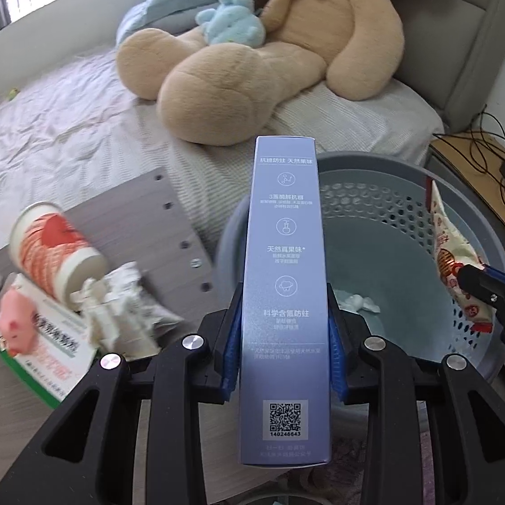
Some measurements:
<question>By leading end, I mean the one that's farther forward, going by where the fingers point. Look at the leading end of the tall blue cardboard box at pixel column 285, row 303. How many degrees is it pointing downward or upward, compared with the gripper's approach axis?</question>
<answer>upward by 44°</answer>
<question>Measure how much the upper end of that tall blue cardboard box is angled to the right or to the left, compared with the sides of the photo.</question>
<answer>0°</answer>
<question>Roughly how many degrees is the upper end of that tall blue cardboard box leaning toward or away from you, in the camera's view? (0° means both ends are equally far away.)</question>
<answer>away from me by 21°</answer>
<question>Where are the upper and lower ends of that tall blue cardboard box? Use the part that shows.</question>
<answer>column 286, row 136 and column 284, row 467</answer>
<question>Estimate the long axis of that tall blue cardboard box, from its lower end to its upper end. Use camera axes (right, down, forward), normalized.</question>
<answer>(0.06, -0.91, 0.41)</answer>
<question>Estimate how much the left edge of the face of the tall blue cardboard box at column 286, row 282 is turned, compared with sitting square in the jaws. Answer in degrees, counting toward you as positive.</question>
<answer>1</answer>
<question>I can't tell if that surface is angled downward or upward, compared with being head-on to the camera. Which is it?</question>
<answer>upward</answer>
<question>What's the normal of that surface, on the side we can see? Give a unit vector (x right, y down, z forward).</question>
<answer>(-0.07, -0.41, -0.91)</answer>
